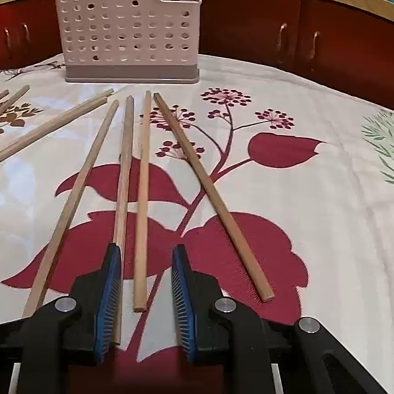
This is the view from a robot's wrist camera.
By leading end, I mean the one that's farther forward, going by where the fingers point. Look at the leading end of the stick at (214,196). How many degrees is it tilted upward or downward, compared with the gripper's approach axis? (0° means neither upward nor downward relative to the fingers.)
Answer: Up by 26°
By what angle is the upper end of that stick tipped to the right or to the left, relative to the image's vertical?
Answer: Left by 28°
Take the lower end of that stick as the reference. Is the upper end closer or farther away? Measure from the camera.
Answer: Farther away
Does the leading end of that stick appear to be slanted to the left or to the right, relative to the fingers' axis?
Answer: Left
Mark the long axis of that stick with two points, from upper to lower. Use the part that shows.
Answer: (155,94) and (267,301)
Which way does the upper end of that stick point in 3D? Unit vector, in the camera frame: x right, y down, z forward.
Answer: (-0.33, -0.67, 0.67)
